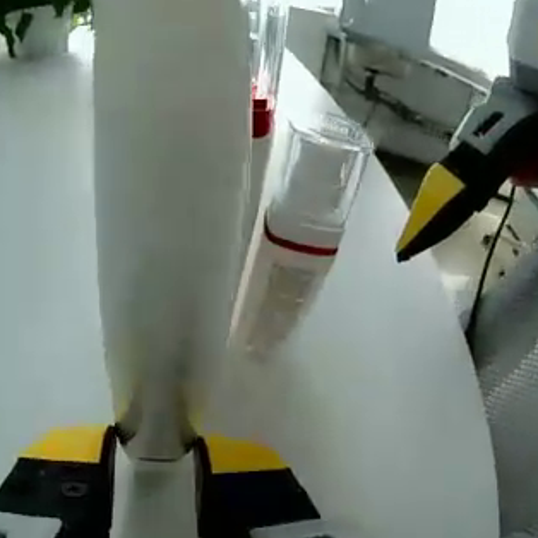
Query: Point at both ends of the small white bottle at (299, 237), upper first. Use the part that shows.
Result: (339, 116) and (249, 355)
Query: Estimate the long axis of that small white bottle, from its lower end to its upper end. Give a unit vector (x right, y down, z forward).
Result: [0.28, -0.75, -0.60]
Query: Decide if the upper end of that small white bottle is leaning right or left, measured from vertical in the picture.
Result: Right.
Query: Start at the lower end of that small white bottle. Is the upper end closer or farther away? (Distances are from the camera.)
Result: Closer.
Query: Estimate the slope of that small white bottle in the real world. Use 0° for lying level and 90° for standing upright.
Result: 84 degrees.
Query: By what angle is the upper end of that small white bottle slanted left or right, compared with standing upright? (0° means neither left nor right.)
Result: Right by 1 degree.
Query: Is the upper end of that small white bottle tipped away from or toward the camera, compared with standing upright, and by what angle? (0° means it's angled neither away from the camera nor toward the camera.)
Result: Away from the camera by 5 degrees.
